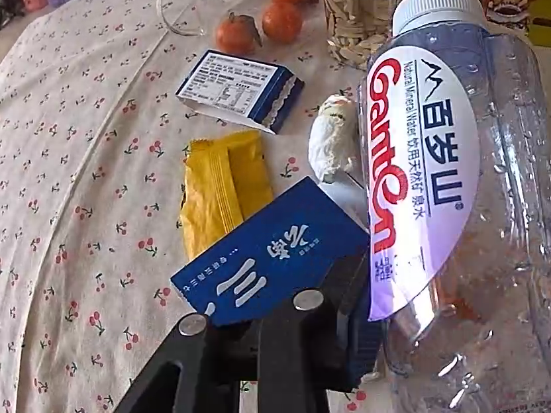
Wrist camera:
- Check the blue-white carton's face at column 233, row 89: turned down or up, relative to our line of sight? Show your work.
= Normal (right, down, forward): (-0.28, -0.42, -0.86)
Result: up
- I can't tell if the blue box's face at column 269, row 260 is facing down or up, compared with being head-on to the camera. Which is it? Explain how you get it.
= Normal (right, down, forward): (-0.06, -0.52, -0.85)
Result: up
